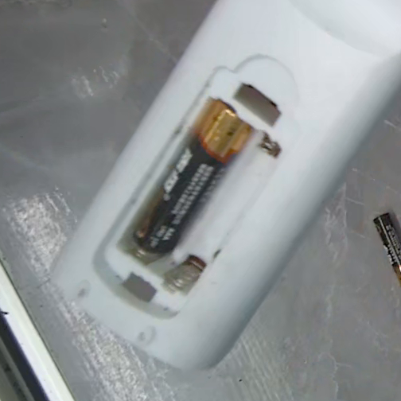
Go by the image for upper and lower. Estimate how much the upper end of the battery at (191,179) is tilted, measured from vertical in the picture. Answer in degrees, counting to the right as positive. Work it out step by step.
Ends: upper (235,107); lower (141,259)
Result: 32

